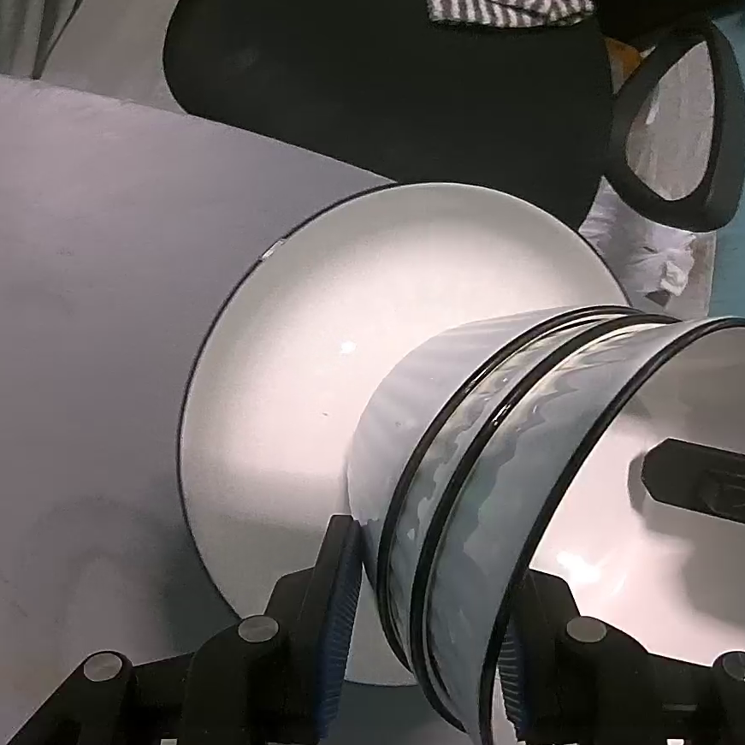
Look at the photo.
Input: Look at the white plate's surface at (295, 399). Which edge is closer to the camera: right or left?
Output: left
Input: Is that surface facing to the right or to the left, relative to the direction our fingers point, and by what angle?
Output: right by 26 degrees
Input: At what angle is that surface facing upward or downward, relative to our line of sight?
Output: down by 7 degrees
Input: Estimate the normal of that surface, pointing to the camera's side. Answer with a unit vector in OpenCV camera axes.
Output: x=0.37, y=0.07, z=-0.93
